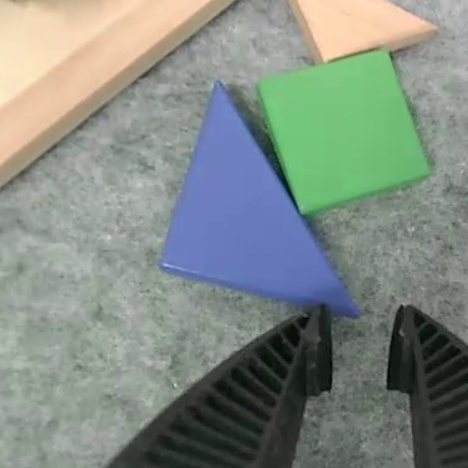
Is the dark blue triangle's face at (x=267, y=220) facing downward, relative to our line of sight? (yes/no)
no
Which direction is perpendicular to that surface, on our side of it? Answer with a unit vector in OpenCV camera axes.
(-0.03, -0.12, -0.99)
